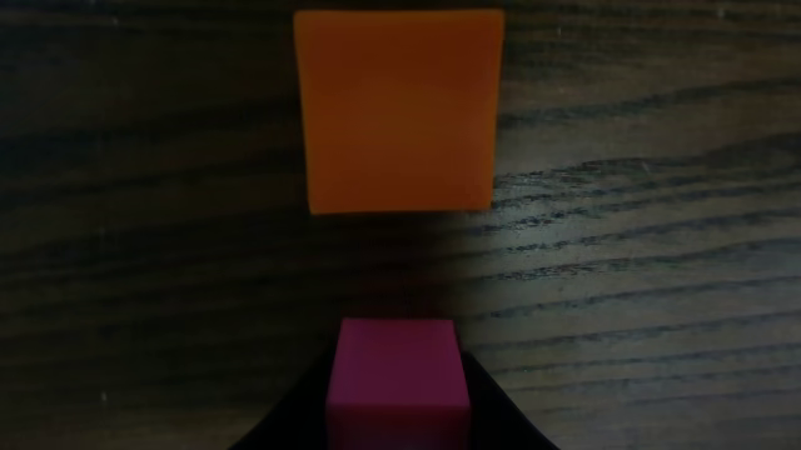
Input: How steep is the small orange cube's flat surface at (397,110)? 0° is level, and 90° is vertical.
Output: 1 degree
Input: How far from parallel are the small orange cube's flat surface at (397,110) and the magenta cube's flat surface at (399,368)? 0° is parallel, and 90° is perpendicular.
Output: 88 degrees
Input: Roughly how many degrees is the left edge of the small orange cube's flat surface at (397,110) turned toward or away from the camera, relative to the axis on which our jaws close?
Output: 5 degrees toward
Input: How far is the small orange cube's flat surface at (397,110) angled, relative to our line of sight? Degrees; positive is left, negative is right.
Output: -2
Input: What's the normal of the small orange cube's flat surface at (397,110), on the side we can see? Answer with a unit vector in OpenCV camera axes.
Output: [0.04, 0.36, -0.93]
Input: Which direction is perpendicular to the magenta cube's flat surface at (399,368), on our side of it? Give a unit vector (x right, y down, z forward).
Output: [0.02, -0.95, -0.33]
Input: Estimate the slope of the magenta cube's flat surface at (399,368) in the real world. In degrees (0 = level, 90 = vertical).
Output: 89 degrees
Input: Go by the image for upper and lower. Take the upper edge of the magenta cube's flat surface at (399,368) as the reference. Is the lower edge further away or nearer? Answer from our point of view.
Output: nearer
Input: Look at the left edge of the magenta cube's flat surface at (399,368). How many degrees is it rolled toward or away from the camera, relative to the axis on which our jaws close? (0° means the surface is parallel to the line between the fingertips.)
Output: 1 degree toward
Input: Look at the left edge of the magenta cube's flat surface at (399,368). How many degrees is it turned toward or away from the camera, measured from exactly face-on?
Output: 2 degrees toward
